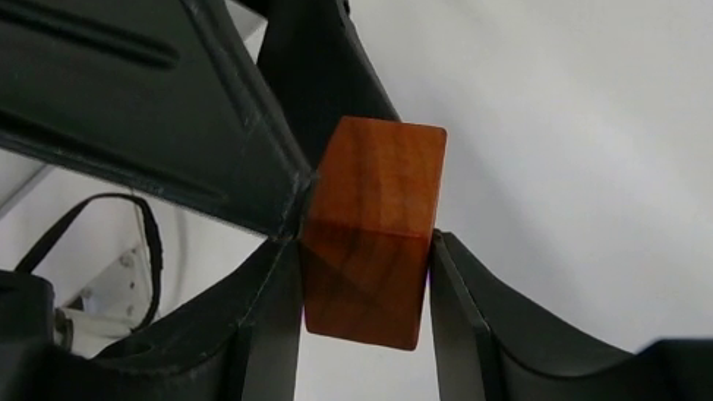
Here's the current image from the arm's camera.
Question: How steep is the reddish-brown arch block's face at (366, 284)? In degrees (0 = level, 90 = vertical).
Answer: 55 degrees

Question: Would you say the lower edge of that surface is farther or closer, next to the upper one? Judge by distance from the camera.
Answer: farther

